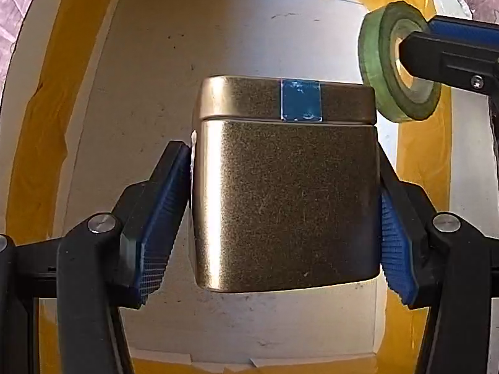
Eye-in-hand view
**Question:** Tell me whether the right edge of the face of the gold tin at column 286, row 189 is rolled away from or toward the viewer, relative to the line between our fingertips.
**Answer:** Away from the viewer

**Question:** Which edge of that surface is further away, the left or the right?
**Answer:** The right edge

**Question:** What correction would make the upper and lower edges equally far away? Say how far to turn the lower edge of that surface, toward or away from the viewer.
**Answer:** Turn it toward the viewer by 3°

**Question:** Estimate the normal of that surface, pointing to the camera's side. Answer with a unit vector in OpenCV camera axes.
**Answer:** (0.17, 0.04, -0.98)

